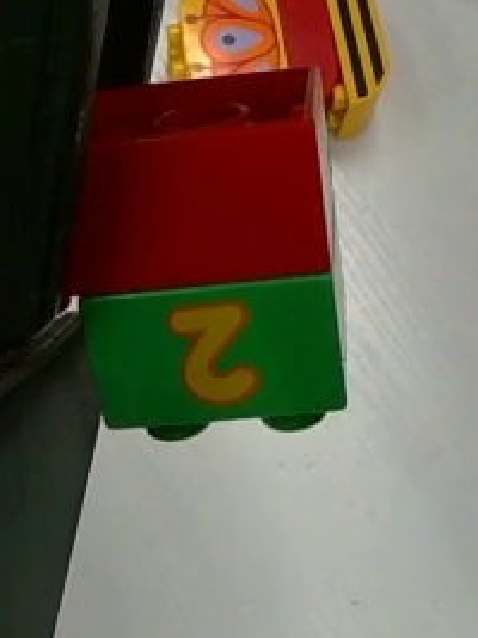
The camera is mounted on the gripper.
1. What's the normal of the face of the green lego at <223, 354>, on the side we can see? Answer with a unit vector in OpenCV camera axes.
[-0.12, 0.45, -0.88]
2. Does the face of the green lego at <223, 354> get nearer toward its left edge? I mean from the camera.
Nope
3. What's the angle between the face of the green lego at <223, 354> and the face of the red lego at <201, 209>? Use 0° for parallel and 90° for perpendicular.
7°
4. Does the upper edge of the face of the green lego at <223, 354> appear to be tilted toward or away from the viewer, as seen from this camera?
Toward
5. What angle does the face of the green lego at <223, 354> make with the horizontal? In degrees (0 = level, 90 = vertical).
43°
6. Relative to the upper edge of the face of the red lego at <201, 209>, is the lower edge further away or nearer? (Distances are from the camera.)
Further away
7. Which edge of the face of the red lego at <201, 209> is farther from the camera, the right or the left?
Left
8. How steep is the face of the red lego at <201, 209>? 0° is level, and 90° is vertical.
38°
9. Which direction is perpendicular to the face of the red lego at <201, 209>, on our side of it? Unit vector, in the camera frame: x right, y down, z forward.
[-0.15, 0.35, -0.92]
